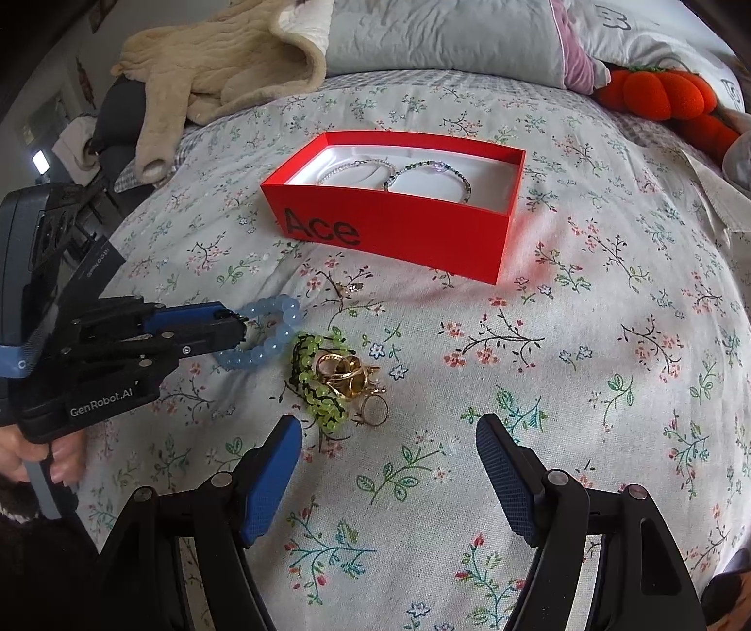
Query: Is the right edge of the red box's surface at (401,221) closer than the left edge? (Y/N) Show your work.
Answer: Normal (right, down, forward): x=-0.43, y=0.80, z=-0.42
Result: Y
